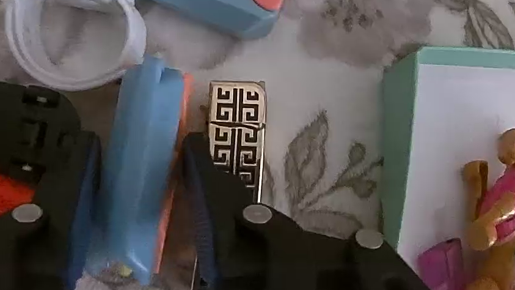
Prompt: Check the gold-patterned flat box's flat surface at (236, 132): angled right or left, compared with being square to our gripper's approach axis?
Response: left

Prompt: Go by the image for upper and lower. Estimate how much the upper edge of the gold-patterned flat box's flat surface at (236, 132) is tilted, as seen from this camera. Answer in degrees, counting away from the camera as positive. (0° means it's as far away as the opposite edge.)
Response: 6

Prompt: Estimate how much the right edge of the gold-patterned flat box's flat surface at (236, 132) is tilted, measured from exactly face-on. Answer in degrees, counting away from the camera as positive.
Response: 6

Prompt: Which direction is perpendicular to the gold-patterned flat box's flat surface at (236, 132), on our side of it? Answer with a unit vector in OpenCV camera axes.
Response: x=0.16, y=-0.07, z=-0.99

